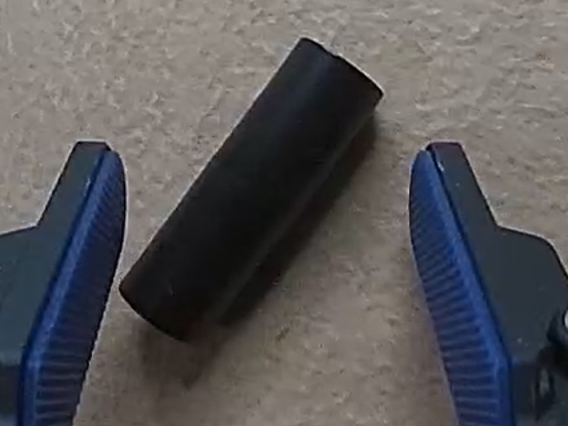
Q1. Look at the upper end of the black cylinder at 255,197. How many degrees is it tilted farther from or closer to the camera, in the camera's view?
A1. closer by 5 deg

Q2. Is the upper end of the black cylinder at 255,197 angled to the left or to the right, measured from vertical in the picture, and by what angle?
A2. right by 36 deg

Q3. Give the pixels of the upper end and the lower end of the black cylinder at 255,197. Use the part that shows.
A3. 350,63 and 158,329

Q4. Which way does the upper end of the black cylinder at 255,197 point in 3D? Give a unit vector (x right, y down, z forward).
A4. [0.58, -0.81, -0.08]

